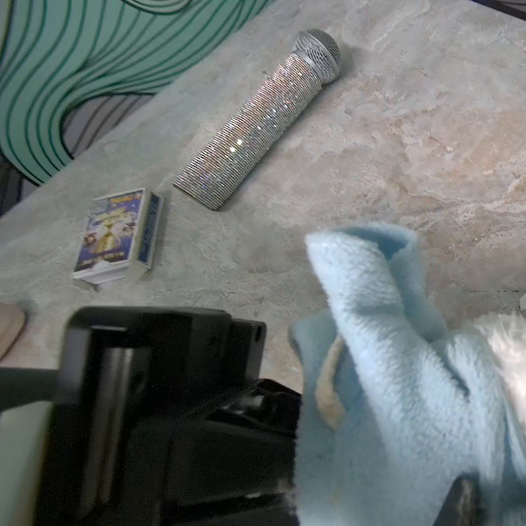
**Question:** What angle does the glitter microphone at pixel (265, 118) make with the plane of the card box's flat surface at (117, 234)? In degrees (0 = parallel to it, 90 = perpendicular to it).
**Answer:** 2°.

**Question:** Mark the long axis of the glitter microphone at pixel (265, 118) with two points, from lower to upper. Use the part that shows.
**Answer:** (195, 200) and (333, 39)

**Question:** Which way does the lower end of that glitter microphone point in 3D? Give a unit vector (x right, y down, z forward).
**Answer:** [-0.56, 0.83, -0.01]

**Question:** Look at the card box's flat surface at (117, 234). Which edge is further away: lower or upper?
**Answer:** Upper.

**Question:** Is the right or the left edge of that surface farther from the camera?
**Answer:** Left.

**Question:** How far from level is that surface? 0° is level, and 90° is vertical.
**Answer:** 1°.

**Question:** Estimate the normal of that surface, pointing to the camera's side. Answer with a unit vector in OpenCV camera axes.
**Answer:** [-0.57, -0.44, -0.69]

